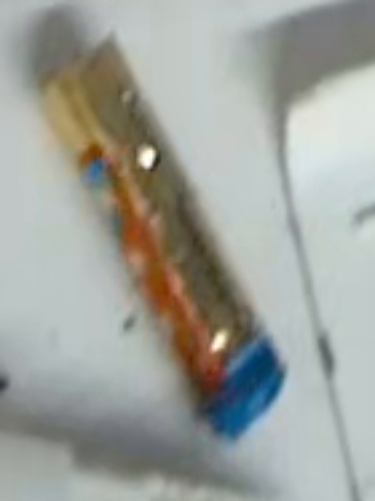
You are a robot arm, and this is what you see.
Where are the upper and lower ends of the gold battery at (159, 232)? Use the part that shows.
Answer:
(69, 57) and (255, 418)
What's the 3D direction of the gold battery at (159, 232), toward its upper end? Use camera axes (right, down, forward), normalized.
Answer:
x=-0.56, y=-0.83, z=-0.05
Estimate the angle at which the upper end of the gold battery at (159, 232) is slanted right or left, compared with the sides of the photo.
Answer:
Left by 27°.
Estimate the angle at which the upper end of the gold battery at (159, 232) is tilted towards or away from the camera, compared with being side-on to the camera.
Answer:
Towards by 2°.
